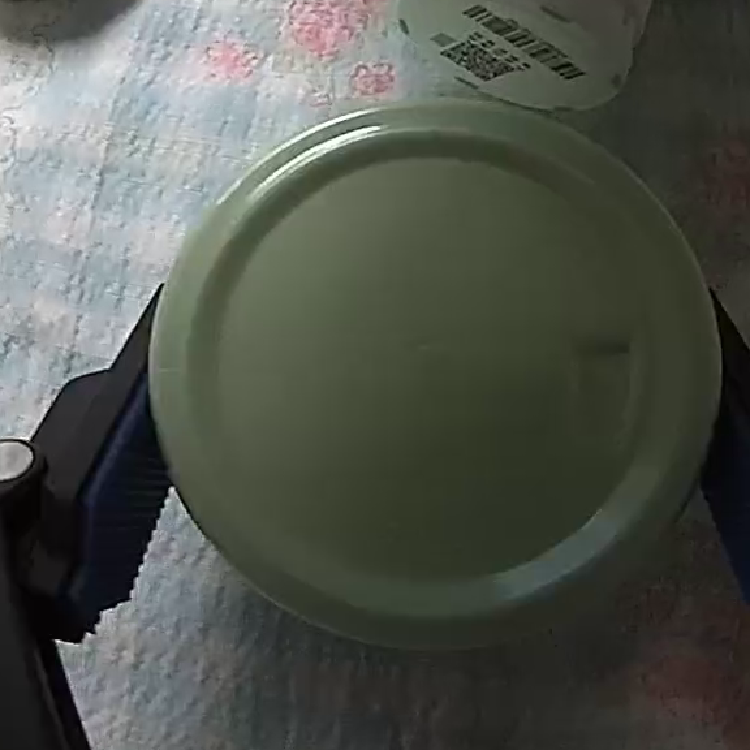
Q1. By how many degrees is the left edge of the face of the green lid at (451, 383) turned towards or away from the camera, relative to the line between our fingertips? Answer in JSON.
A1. {"direction": "away", "degrees": 2}

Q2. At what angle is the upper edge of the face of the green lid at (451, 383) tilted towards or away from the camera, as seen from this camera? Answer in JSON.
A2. {"direction": "away", "degrees": 5}

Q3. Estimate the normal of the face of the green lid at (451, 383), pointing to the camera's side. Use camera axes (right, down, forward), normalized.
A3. [-0.10, -0.11, -0.99]

